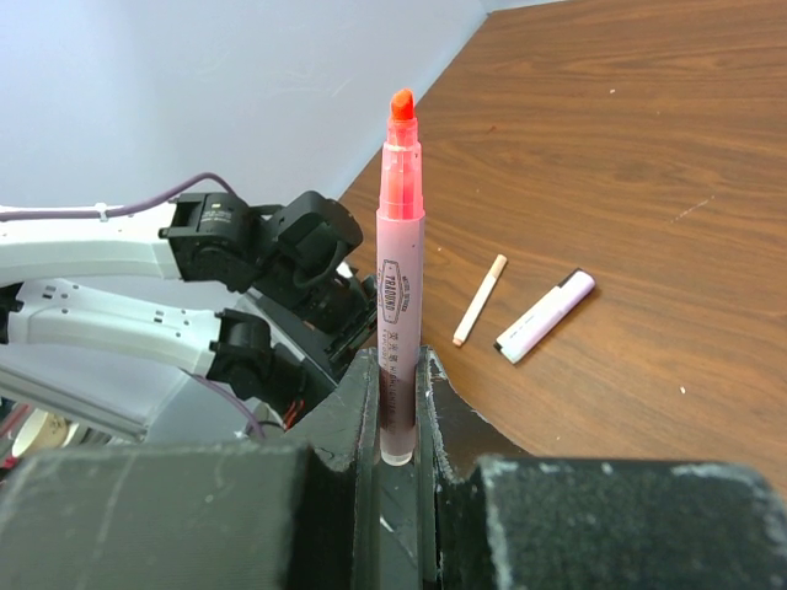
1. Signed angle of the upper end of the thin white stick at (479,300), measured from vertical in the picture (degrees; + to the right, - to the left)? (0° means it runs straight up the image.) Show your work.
Ends: upper (503,255); lower (455,345)
Result: 28
